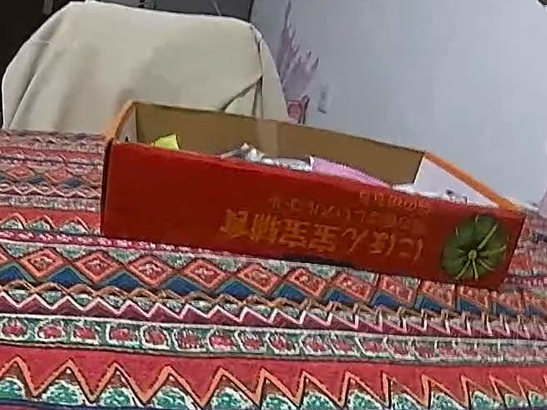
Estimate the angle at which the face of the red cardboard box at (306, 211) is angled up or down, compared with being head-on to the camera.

20 degrees down

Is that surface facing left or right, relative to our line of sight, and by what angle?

11 degrees right

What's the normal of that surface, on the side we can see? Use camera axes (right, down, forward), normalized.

x=0.13, y=0.33, z=-0.93

